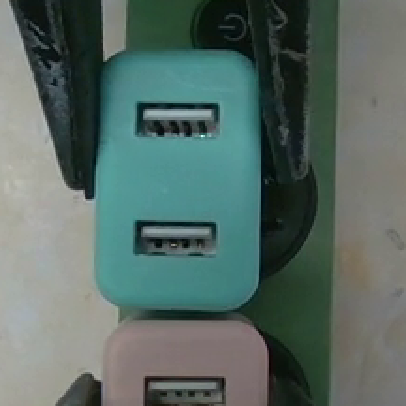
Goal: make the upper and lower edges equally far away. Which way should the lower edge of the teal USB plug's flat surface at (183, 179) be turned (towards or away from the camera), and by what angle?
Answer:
turn it 6 deg away from the camera
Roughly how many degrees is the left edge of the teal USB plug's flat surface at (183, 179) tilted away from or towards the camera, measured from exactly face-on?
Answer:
2 deg away
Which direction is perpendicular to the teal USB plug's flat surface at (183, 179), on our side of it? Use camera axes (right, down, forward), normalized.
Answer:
[-0.02, -0.08, -1.00]
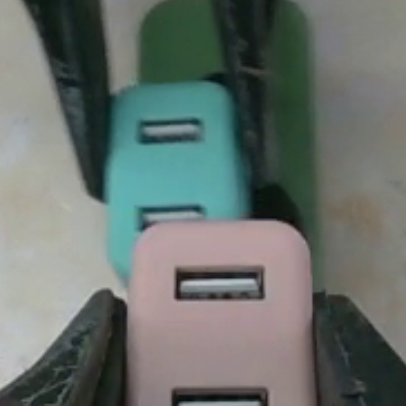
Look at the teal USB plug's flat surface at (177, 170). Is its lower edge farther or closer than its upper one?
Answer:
closer
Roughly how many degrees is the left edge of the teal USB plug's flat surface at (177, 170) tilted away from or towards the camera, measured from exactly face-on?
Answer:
5 deg away
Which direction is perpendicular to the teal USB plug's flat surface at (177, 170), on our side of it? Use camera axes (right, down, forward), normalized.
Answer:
[-0.06, -0.31, -0.95]
